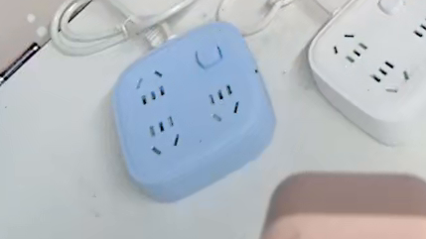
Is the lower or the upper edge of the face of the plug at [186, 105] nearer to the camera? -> the lower edge
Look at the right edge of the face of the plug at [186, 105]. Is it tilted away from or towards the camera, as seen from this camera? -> towards the camera
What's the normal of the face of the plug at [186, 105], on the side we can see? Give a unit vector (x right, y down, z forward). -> x=-0.33, y=-0.46, z=-0.82
